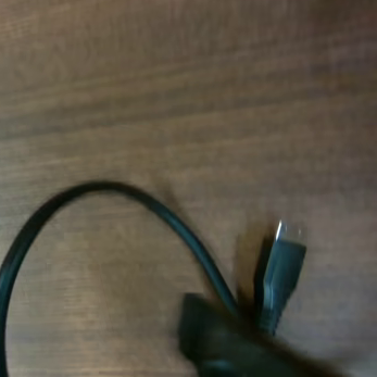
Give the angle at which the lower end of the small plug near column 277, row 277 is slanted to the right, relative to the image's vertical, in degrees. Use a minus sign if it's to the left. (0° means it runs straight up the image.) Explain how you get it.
Ends: lower column 261, row 330; upper column 293, row 224
Result: -17
